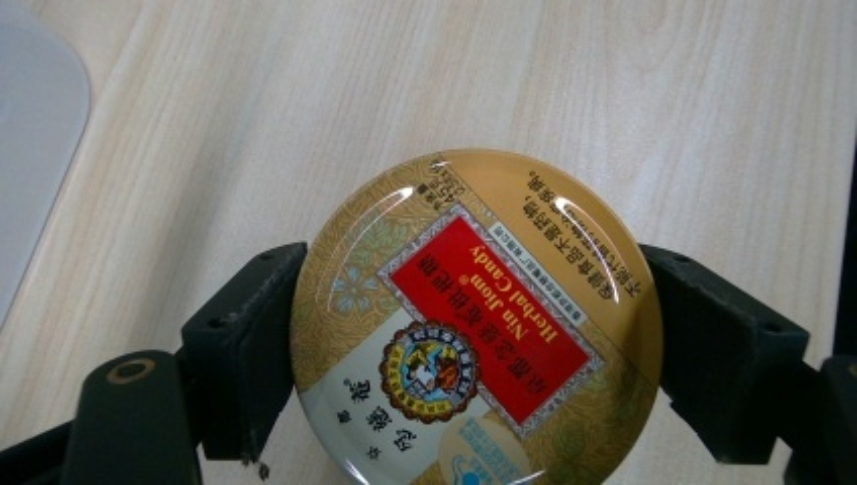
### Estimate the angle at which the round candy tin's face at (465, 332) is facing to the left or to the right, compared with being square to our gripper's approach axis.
0 degrees

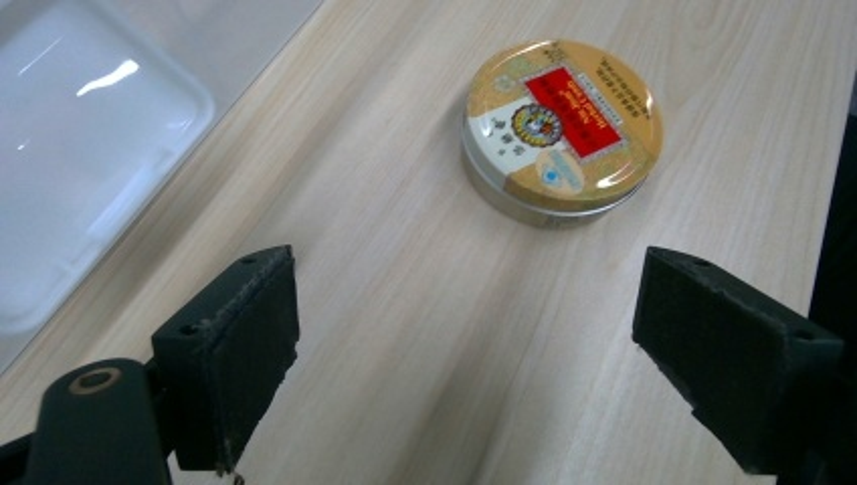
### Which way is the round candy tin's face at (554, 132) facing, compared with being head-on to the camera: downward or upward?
Upward

